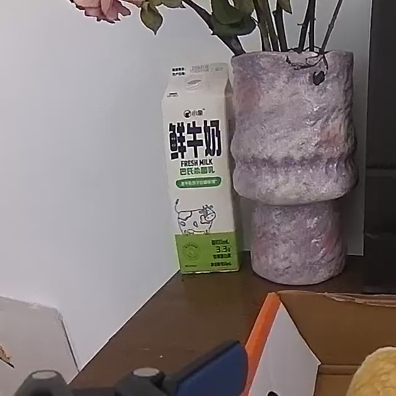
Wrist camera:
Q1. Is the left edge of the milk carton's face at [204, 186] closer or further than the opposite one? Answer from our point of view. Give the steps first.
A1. Normal (right, down, forward): [-0.22, 0.26, -0.94]
Result: further

